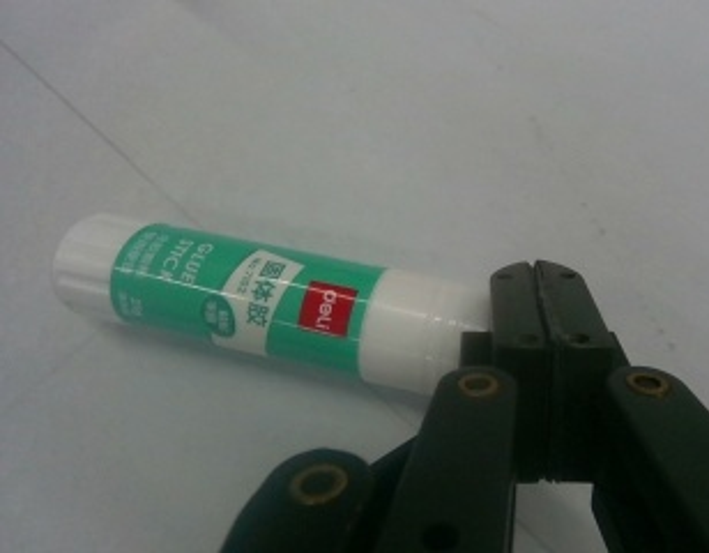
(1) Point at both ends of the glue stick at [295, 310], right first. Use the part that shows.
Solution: [480, 354] and [57, 252]
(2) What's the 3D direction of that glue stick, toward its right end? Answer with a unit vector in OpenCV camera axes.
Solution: x=0.93, y=0.23, z=-0.29
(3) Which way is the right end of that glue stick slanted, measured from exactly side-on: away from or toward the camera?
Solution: toward
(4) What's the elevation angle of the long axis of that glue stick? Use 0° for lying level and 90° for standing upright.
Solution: 2 degrees
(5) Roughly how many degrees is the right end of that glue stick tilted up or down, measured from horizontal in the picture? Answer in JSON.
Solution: {"direction": "down", "degrees": 14}
